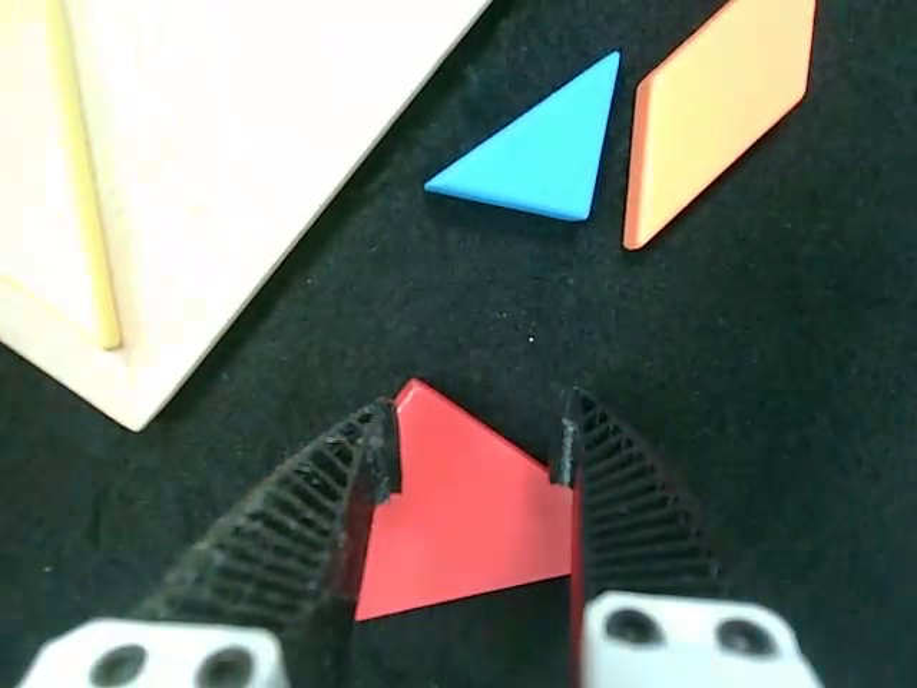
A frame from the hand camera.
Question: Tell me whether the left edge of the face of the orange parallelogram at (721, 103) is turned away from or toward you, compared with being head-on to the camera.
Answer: toward me

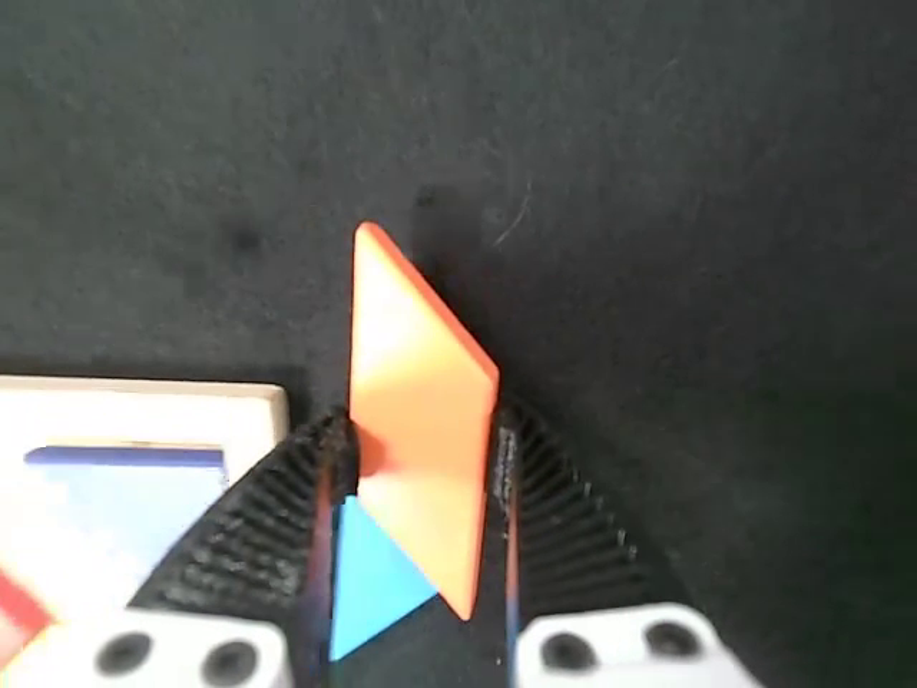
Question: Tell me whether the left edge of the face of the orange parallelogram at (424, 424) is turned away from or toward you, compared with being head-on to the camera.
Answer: away from me

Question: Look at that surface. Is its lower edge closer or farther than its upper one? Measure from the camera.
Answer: farther

